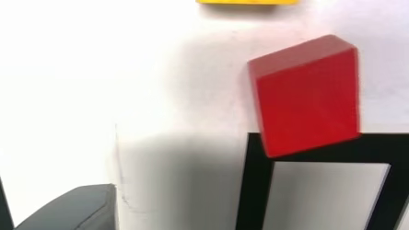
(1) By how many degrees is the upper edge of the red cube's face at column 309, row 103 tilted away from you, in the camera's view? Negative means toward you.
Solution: -16
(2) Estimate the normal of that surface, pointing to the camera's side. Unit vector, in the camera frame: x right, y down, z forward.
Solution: x=0.01, y=0.28, z=-0.96
